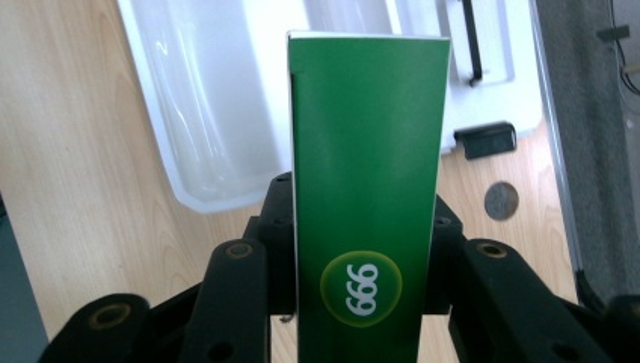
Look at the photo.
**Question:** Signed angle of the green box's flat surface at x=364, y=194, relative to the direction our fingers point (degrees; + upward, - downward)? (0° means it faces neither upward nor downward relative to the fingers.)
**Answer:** 2

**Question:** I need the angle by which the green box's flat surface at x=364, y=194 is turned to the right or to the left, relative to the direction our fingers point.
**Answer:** 1° right

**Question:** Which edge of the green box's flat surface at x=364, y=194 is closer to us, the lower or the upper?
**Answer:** upper

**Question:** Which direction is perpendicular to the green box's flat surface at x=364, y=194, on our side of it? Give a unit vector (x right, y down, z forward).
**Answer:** x=0.02, y=0.28, z=-0.96

